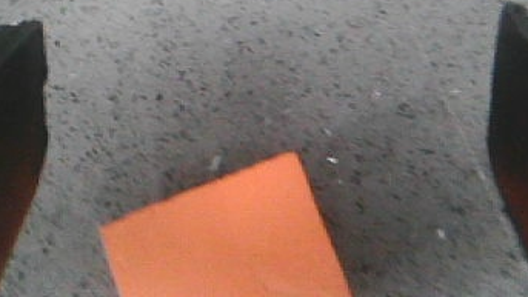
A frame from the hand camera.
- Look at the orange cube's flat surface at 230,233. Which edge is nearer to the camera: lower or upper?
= The lower edge
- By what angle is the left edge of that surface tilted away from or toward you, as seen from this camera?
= 4° toward me
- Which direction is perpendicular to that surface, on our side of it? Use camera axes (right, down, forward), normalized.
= x=0.11, y=-0.29, z=-0.95
